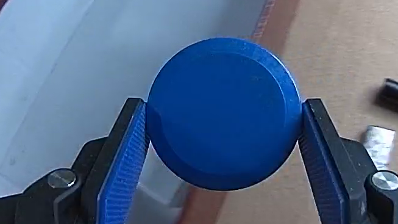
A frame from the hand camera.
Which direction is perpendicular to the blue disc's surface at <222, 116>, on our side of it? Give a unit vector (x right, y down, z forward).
[-0.15, 0.09, -0.98]
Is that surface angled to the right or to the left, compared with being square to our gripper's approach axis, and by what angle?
Left by 6 degrees.
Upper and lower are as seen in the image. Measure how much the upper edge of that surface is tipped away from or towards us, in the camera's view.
Towards by 6 degrees.
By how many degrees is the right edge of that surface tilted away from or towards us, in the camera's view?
Towards by 5 degrees.
